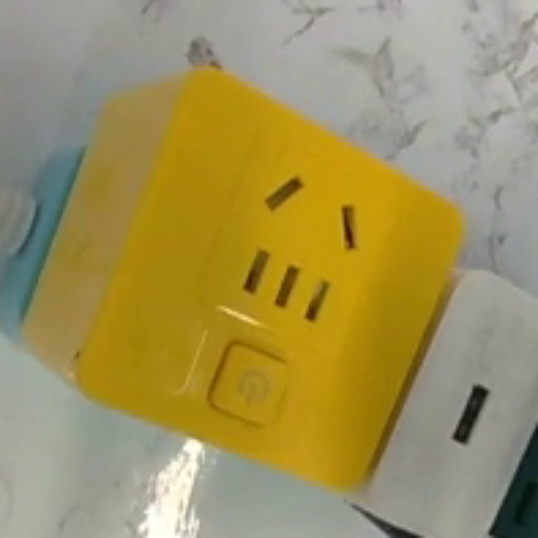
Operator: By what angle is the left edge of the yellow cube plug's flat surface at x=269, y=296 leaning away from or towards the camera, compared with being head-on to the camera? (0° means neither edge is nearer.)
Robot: 22 deg towards.
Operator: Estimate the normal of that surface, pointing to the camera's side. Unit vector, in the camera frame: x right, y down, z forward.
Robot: [0.38, 0.06, -0.92]
